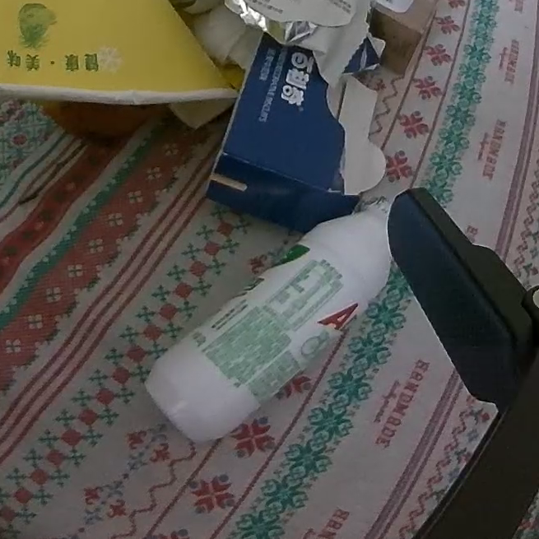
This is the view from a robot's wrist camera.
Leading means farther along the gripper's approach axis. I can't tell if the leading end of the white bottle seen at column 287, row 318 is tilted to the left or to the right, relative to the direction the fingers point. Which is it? to the right
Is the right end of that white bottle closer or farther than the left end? farther
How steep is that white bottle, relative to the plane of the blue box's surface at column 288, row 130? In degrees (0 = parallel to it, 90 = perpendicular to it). 3 degrees
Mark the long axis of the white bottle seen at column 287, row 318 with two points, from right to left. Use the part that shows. column 395, row 206 and column 167, row 417
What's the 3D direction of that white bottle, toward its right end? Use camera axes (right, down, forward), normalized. (0.70, -0.65, 0.27)
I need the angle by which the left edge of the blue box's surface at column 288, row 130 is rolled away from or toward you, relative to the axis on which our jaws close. 7 degrees toward me
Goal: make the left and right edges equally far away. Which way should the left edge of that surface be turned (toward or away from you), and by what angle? turn it 20 degrees away from me
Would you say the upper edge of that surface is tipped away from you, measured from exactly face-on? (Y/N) Y
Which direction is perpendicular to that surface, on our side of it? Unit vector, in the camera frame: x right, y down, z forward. (0.29, -0.16, -0.94)
